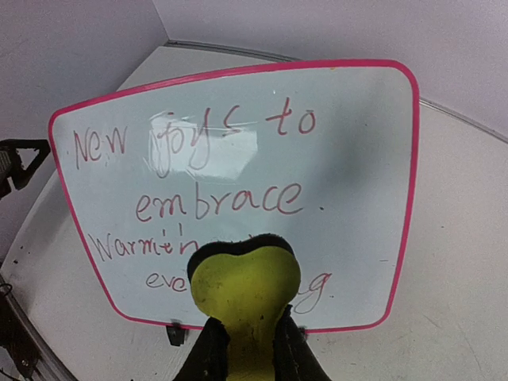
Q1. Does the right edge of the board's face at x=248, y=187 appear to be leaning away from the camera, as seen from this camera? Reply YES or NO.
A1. NO

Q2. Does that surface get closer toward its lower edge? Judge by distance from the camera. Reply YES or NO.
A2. NO

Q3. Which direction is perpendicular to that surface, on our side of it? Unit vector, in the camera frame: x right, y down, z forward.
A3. (-0.12, 0.37, -0.92)

